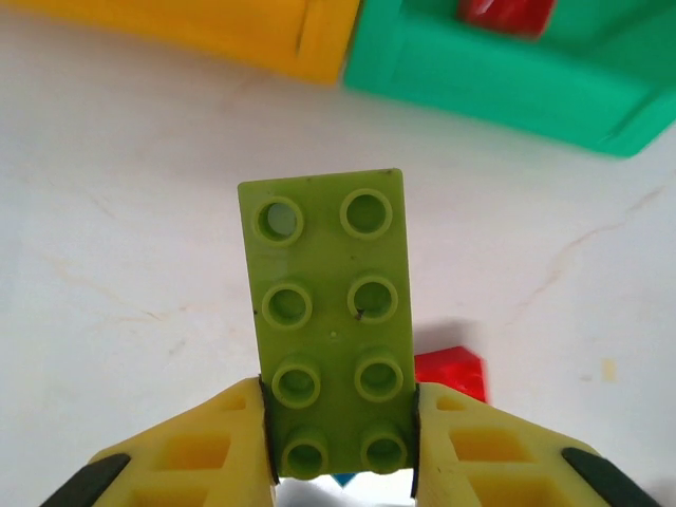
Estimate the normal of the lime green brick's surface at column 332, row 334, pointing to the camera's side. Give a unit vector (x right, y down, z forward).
[-0.02, 0.13, -0.99]
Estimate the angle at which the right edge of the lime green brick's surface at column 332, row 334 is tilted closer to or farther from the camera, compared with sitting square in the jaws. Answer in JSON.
{"direction": "none", "degrees": 0}
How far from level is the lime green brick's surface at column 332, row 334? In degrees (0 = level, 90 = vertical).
10 degrees
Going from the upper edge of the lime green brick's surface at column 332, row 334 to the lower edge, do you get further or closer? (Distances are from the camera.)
Further
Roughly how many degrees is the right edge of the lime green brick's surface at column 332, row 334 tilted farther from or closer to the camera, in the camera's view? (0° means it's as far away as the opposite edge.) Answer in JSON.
{"direction": "closer", "degrees": 2}
